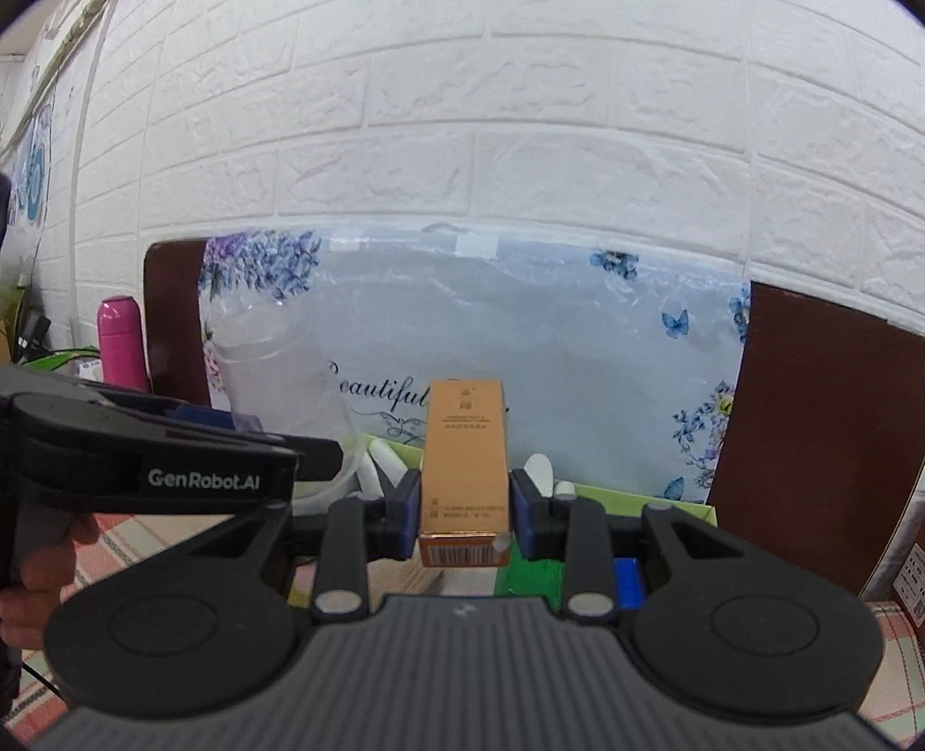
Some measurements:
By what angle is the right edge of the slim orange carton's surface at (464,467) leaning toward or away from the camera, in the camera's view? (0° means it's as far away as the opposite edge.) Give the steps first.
Normal (right, down, forward): (-0.08, -0.78, -0.62)
Result: 6 deg toward
